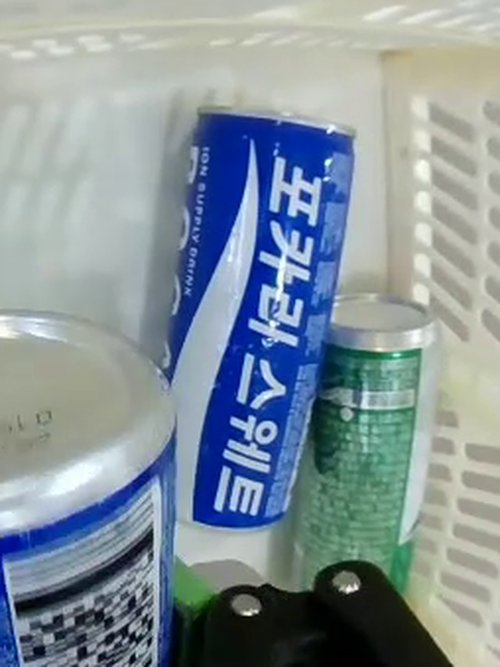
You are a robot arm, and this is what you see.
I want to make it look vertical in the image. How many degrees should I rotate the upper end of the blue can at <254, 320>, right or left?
turn it 4 degrees left
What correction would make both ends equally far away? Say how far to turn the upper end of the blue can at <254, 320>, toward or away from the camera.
turn it 13 degrees away from the camera
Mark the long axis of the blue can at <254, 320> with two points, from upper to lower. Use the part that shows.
<260, 110> and <233, 528>
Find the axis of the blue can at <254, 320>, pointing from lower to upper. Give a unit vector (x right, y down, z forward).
(0.07, -0.97, -0.23)
